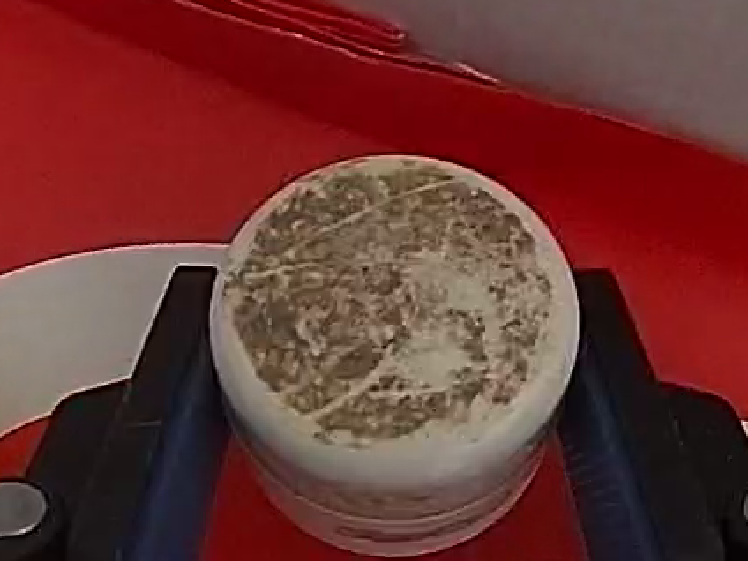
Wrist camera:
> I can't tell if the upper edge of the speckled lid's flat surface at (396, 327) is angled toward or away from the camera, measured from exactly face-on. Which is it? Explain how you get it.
Normal (right, down, forward): x=-0.03, y=-0.42, z=-0.91
Result: away from the camera
